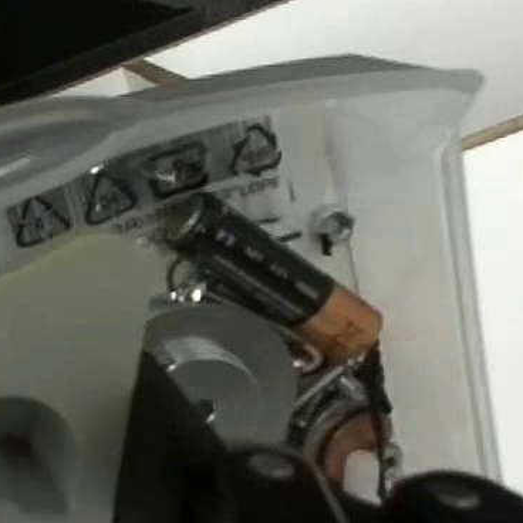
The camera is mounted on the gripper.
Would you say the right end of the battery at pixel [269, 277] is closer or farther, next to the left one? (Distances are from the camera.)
farther

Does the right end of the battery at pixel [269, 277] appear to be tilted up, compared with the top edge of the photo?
no

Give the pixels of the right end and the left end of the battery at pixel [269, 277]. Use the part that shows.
[370, 350] and [174, 209]

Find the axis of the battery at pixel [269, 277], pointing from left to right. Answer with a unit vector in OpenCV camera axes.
x=0.72, y=0.57, z=0.39

